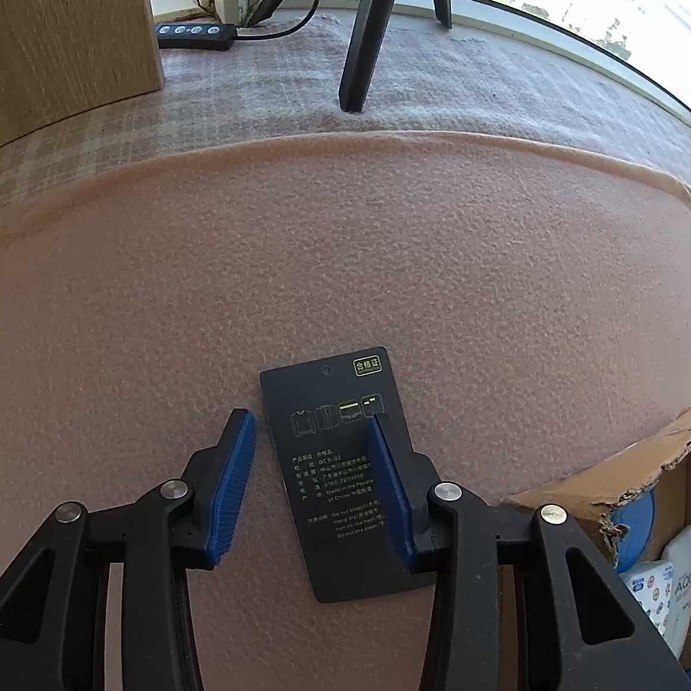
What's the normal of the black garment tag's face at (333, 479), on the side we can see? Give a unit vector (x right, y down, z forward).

(0.16, -0.24, -0.96)

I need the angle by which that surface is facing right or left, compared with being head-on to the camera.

7° right

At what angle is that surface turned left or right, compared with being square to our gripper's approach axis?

4° right

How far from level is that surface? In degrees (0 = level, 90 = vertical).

1°

